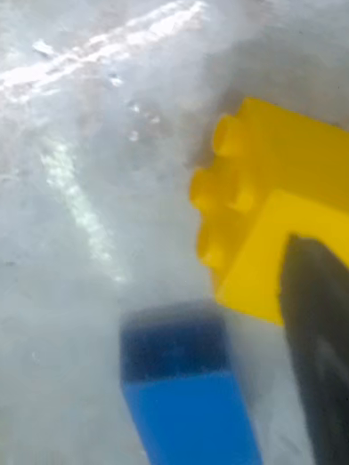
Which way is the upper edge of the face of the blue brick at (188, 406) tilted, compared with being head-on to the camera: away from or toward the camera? Toward
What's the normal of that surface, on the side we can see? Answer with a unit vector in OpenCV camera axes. x=0.07, y=0.69, z=-0.72
